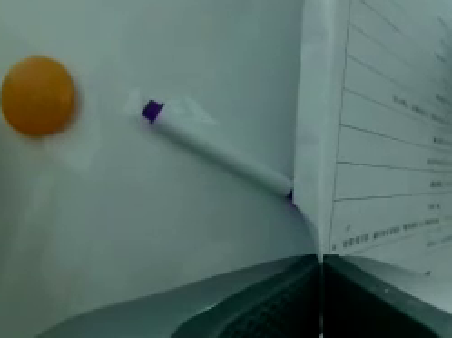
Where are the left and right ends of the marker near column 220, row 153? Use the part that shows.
column 143, row 108 and column 295, row 192
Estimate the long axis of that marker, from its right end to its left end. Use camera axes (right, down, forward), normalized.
(-0.86, -0.45, -0.24)
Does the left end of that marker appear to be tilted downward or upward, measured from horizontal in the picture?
up
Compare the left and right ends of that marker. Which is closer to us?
left
